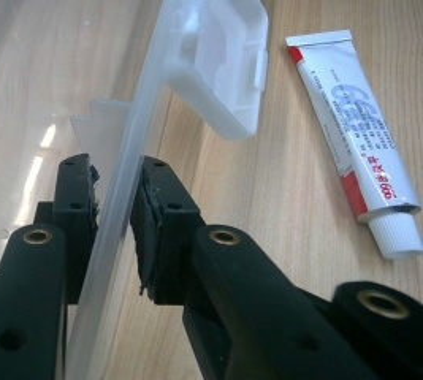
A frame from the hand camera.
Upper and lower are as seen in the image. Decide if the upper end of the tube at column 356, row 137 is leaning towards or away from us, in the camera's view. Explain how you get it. Ends: upper column 312, row 25; lower column 405, row 257
Axis, lower to upper (right, down, forward): (-0.11, -0.88, 0.47)
Result: Away
